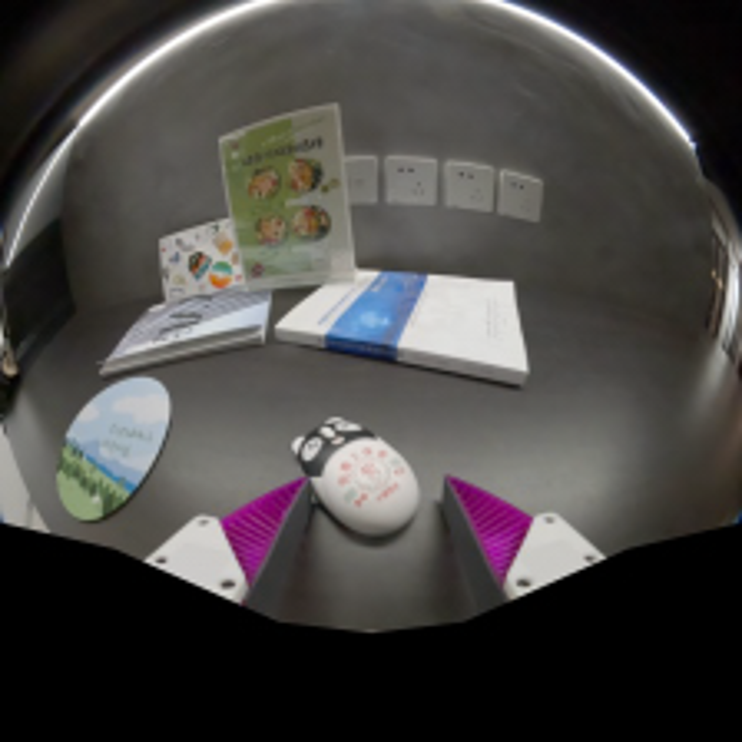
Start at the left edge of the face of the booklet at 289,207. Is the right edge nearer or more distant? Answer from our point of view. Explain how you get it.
Normal (right, down, forward): [-0.11, 0.60, -0.80]
Result: Nearer.

